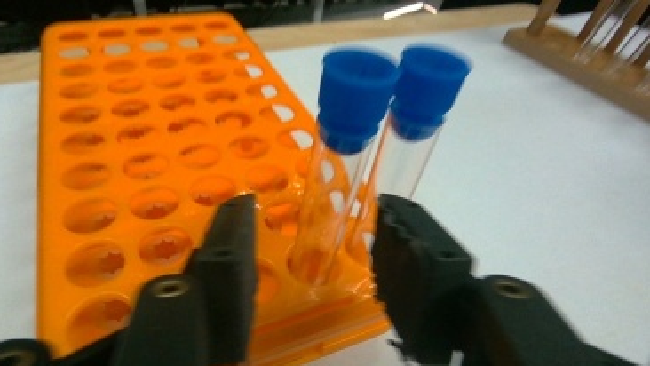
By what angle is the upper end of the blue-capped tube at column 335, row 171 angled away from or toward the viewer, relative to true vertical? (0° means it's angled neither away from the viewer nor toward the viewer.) toward by 2 deg
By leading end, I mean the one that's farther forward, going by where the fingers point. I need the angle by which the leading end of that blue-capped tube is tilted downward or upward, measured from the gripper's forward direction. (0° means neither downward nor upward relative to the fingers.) down by 59 deg
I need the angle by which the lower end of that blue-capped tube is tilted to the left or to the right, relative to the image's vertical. left by 14 deg
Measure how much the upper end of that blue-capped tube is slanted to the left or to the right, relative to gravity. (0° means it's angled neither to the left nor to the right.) right by 1 deg
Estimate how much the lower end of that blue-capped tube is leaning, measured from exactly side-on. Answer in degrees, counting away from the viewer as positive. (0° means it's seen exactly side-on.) 46
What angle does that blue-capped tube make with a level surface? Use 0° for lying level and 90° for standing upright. 88 deg
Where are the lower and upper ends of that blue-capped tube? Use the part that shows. column 306, row 283 and column 366, row 49
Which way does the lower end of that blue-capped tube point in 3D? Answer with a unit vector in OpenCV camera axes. (-0.16, 0.71, 0.68)
